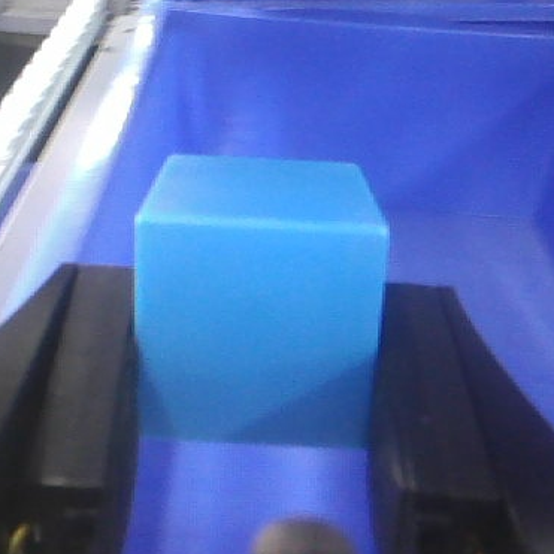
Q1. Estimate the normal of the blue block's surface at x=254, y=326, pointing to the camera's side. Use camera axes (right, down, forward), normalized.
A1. [0.01, 0.50, -0.87]

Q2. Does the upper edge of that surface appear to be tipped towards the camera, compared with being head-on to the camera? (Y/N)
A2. Y

